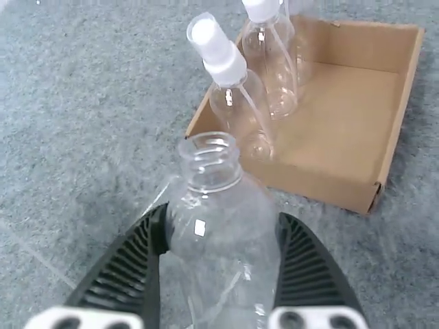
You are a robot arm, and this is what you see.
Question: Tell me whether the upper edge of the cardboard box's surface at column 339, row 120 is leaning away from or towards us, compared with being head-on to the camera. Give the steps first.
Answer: Normal (right, down, forward): x=-0.24, y=-0.49, z=-0.84
Result: Away from us

